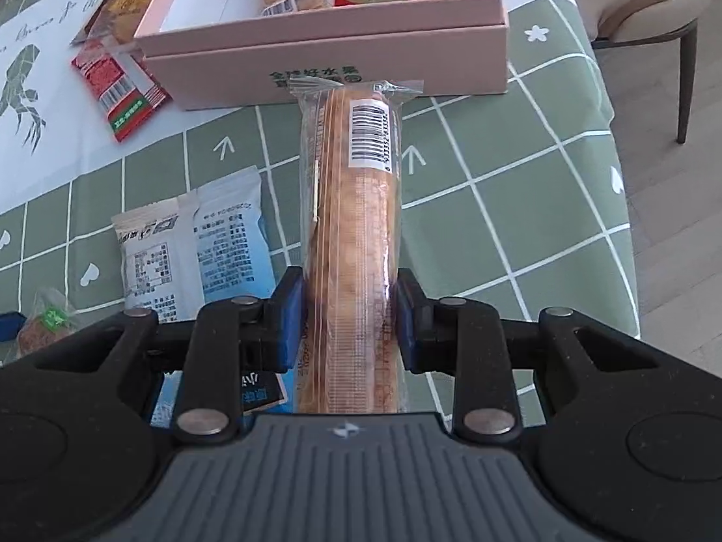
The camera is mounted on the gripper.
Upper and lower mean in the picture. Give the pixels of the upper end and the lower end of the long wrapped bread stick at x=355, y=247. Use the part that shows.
x=359, y=78 and x=349, y=415

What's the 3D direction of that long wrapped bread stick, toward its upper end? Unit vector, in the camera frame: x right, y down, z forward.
x=0.02, y=-0.96, z=0.28

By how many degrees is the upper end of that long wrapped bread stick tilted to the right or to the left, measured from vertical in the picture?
right by 2°

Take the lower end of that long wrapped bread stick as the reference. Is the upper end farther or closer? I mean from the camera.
farther

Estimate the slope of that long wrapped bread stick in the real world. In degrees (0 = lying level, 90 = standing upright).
1°

